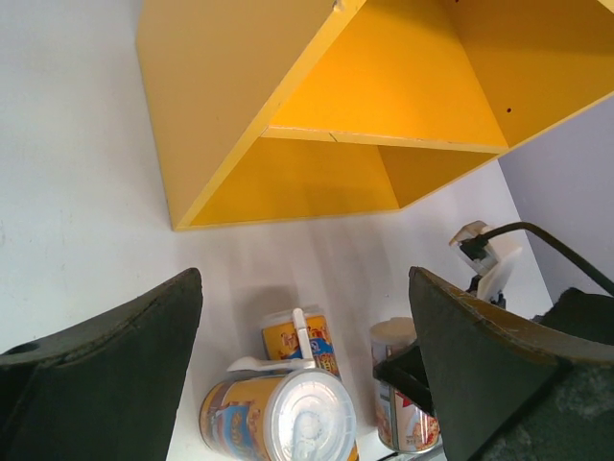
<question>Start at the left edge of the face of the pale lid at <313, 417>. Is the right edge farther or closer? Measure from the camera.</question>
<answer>farther</answer>
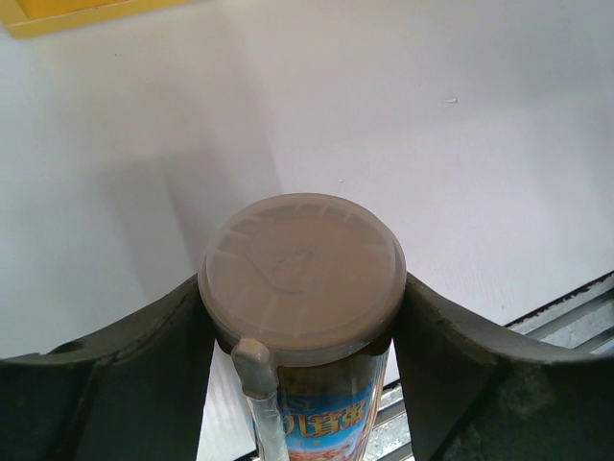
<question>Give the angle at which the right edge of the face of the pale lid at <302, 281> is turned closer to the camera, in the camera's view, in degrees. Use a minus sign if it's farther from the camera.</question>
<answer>1</answer>
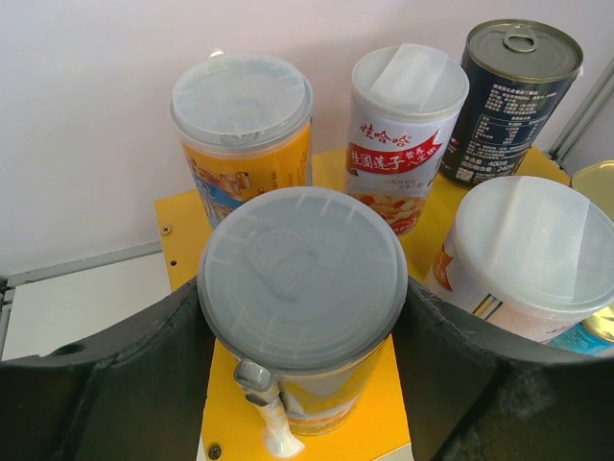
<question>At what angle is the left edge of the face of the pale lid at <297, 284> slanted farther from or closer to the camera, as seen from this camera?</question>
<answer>3 degrees farther from the camera</answer>
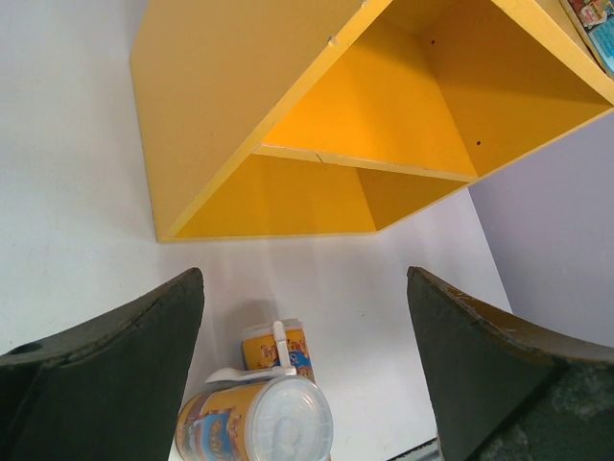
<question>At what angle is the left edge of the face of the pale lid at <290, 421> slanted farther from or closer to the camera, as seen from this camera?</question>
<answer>30 degrees closer to the camera</answer>
